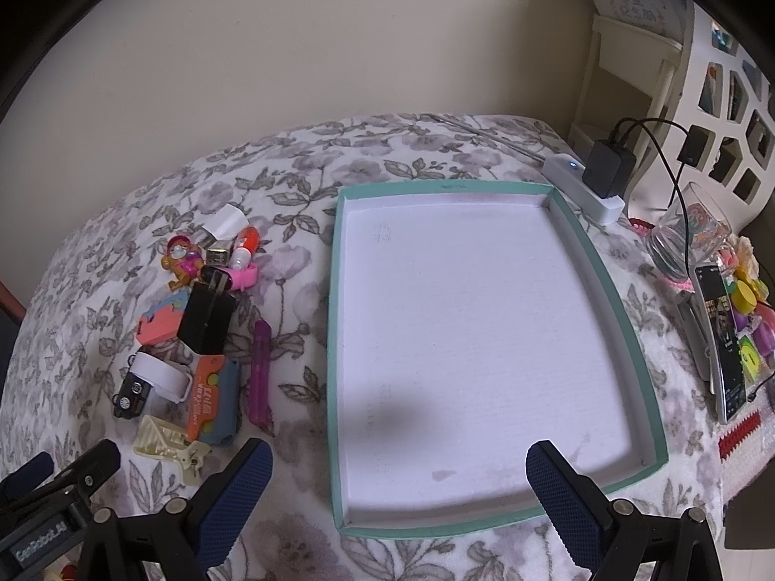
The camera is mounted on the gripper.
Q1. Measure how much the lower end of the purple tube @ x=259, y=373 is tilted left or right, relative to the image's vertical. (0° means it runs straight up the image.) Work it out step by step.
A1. Ends: lower x=257, y=426; upper x=264, y=319
Result: 4° left

